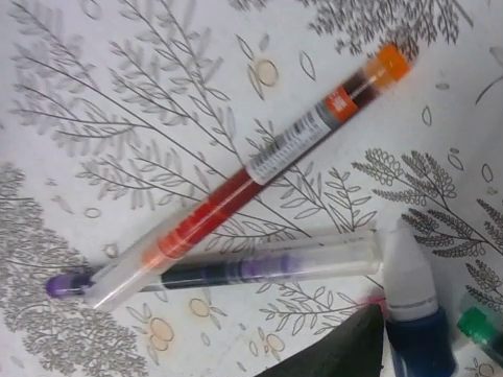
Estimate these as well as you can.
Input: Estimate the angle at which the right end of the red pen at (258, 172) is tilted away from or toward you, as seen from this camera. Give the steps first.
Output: Ends: right (403, 56); left (91, 307)
Axis, left to right (right, down, forward): (0.64, -0.55, -0.53)
Result: Toward by 36 degrees.
